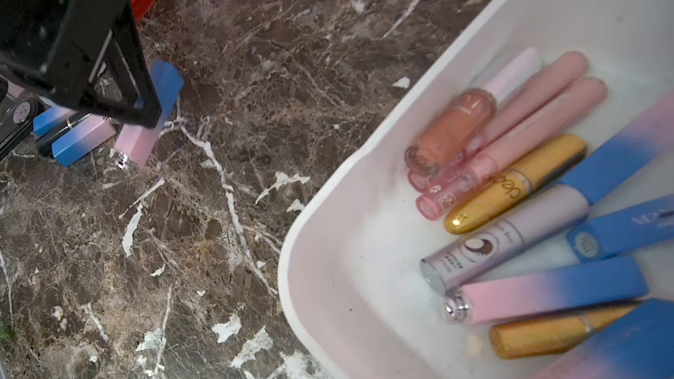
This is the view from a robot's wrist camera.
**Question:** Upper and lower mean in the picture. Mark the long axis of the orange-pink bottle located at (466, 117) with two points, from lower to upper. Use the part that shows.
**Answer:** (415, 173) and (530, 46)

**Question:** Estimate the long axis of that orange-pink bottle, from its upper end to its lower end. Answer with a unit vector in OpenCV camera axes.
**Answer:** (-0.63, 0.69, -0.37)

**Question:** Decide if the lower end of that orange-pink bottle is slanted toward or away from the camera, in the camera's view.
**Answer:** toward

